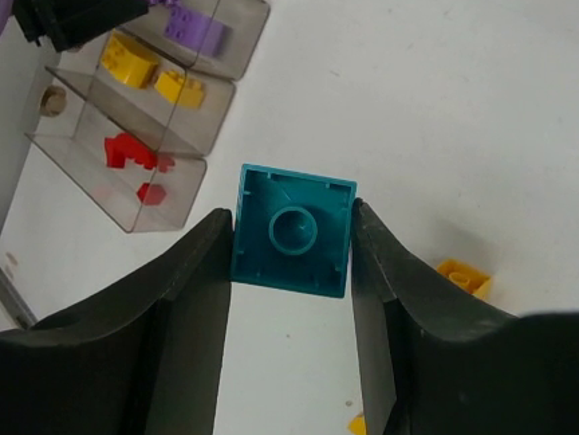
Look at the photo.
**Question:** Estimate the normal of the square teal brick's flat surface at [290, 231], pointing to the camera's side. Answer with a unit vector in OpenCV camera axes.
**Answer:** [-0.05, 0.03, -1.00]

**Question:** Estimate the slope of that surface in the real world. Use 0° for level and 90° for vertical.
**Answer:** 34°

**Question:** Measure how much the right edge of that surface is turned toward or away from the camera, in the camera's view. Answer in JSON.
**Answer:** {"direction": "toward", "degrees": 3}

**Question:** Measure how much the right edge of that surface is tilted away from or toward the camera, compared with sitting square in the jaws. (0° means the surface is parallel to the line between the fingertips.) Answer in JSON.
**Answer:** {"direction": "none", "degrees": 0}

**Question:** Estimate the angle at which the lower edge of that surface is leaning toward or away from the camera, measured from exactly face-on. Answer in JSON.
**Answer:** {"direction": "away", "degrees": 3}

